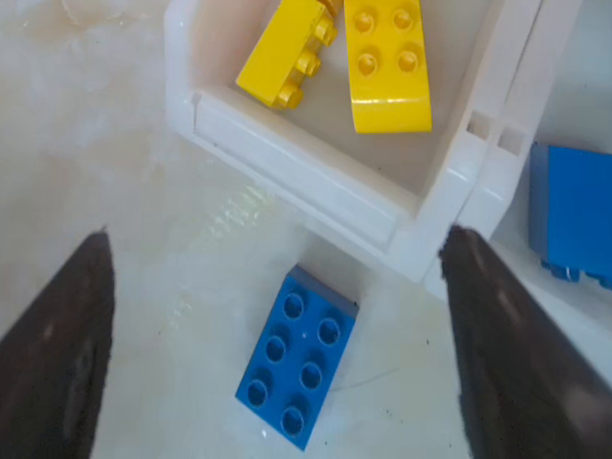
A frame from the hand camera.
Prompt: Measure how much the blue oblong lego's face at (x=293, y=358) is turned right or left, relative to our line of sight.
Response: Left by 13 deg.

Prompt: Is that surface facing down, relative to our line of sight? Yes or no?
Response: Yes.

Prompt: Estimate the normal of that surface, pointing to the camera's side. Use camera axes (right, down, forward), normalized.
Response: x=-0.19, y=0.10, z=-0.98

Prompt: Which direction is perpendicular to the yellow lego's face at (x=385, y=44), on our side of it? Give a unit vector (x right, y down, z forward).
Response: x=-0.18, y=0.06, z=-0.98

